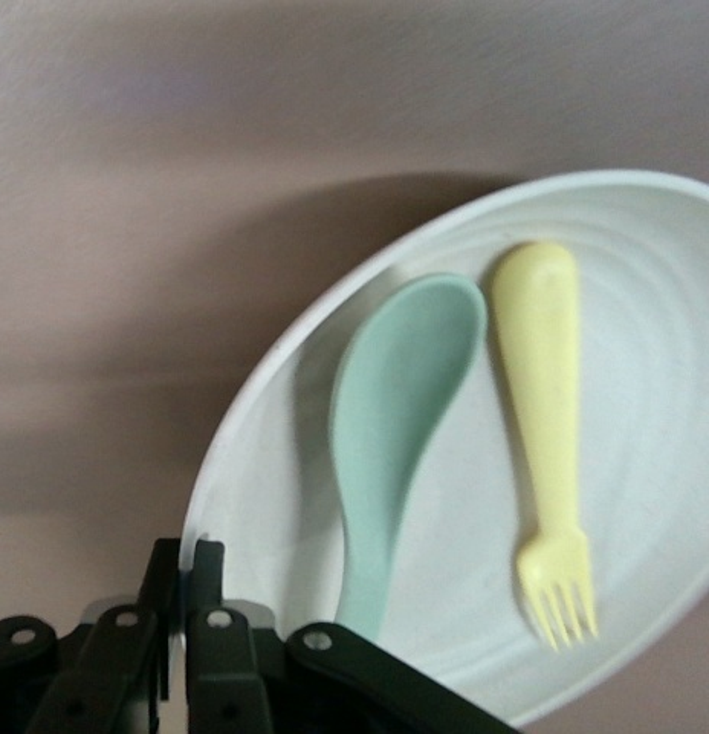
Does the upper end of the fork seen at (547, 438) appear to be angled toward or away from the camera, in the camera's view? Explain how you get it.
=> Ends: upper (530, 243); lower (565, 650)
Axis, lower to upper (right, down, forward): (-0.21, -0.86, -0.47)
Result: Toward
